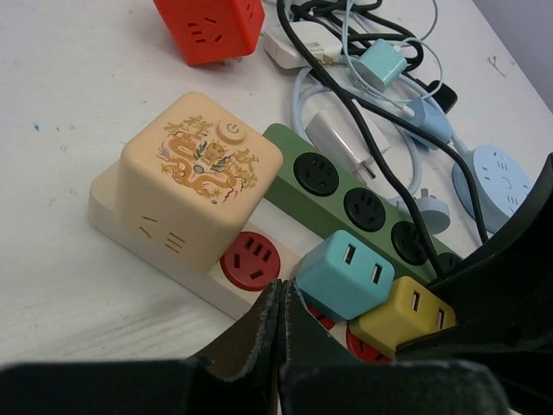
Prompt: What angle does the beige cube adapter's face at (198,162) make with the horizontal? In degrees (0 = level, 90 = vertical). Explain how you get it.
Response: Normal (right, down, forward): [0.37, -0.42, -0.83]
Up: [0.39, -0.46, -0.80]
Result: 3 degrees

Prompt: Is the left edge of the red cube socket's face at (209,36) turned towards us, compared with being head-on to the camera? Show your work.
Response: Normal (right, down, forward): [-0.11, 0.81, -0.58]
Result: No

